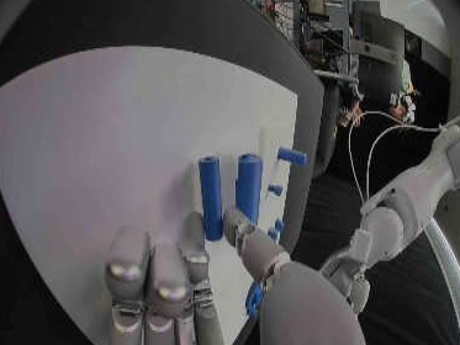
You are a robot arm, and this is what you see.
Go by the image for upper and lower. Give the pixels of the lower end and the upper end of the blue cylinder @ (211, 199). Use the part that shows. (214, 240) and (208, 156)
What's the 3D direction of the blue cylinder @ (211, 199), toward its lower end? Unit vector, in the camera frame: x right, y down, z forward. (0.04, 0.96, 0.27)
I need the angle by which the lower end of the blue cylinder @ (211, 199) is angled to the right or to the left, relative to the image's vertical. to the right by 5 degrees
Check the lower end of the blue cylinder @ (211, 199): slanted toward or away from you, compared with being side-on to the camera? away from me
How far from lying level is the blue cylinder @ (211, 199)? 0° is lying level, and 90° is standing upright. 2 degrees
